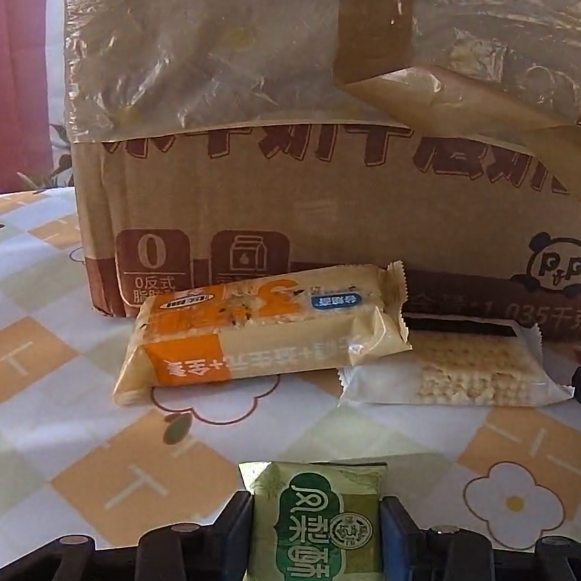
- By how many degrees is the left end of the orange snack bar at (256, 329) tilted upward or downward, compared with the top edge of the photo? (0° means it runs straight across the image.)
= down by 10°
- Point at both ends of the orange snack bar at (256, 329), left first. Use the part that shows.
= (104, 358) and (410, 304)
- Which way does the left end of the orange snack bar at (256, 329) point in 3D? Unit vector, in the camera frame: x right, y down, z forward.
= x=-0.98, y=0.17, z=0.06
